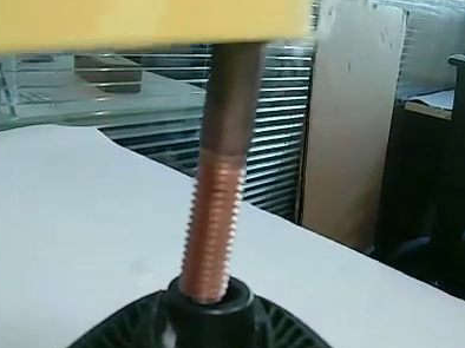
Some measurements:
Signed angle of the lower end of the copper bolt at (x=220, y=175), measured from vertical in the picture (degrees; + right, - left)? -9
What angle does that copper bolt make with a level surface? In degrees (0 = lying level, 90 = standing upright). 79°.
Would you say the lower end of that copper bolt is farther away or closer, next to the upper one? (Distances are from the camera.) Farther away.
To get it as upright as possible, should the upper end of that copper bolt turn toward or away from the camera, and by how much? Turn it 11° toward the camera.
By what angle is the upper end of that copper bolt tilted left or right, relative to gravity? 1° right.
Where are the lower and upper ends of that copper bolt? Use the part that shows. (x=200, y=302) and (x=241, y=41)
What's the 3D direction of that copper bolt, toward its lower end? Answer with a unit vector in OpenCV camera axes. (-0.16, 0.98, 0.14)
